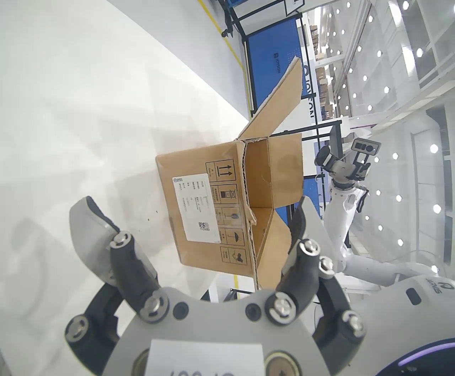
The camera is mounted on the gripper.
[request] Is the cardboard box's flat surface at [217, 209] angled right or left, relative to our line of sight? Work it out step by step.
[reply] Normal (right, down, forward): x=-0.38, y=0.25, z=-0.89
Result: Left.
